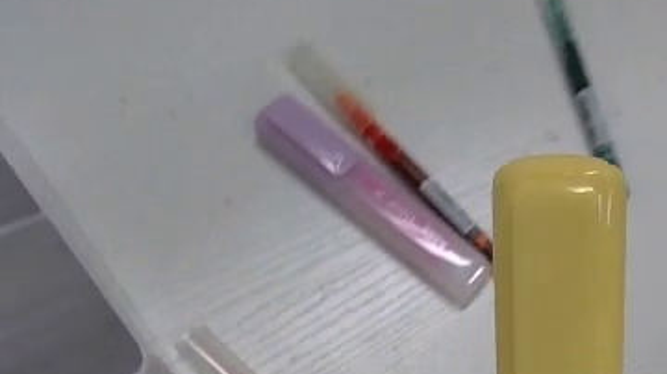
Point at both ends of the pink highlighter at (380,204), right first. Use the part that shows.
(482,288) and (263,107)

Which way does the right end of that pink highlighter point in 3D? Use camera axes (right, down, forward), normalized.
(0.76, 0.61, -0.24)

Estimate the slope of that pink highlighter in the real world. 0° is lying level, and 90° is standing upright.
4 degrees.

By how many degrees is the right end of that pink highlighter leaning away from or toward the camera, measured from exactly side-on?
11 degrees toward the camera.

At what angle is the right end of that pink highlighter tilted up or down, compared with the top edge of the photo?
40 degrees down.

